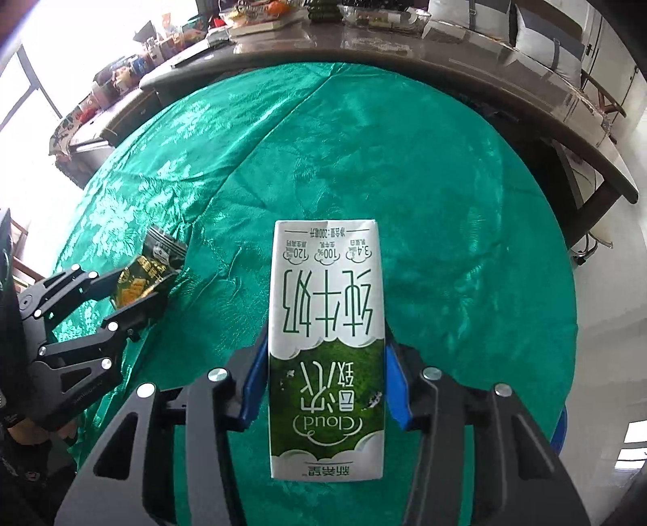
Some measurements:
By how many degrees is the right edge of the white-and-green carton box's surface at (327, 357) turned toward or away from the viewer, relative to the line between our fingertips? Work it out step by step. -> Normal (right, down, forward): x=-0.02, y=-0.36, z=-0.93
Line between the fingertips: x=1.00, y=0.00, z=0.01
Result: 2 degrees toward.
